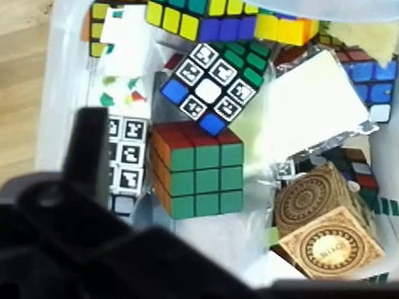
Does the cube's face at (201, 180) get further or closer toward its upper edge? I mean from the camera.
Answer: closer
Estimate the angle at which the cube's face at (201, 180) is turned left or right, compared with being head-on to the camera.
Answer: right by 16 degrees
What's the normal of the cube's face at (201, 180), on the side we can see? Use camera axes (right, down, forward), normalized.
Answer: [0.25, 0.36, -0.90]
